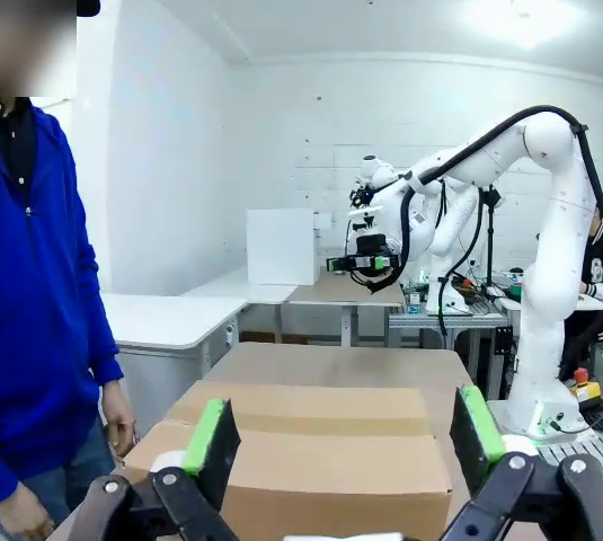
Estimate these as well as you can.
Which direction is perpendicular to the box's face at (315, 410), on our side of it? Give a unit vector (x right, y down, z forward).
[-0.02, -0.99, -0.16]
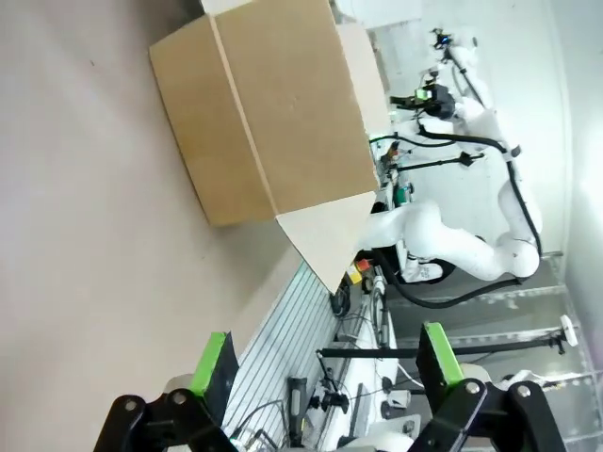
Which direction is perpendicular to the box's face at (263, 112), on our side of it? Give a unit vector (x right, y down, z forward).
[-0.20, 0.43, -0.88]
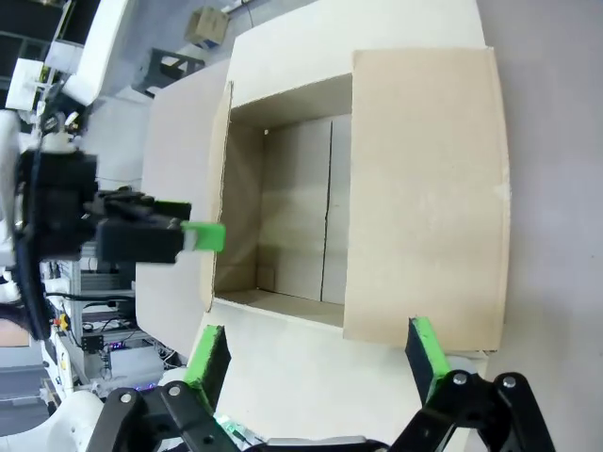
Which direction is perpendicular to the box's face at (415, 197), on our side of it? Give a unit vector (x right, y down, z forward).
[-0.37, -0.06, -0.93]
